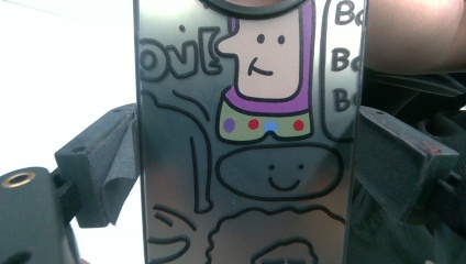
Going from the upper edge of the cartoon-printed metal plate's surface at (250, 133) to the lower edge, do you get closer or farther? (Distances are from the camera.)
farther

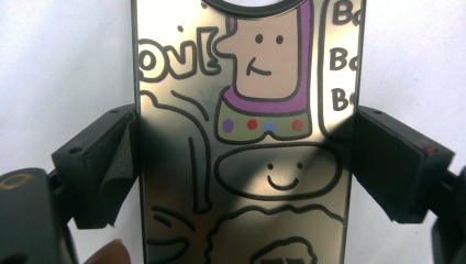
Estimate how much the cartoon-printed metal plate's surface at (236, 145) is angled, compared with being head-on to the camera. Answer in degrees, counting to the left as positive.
-4

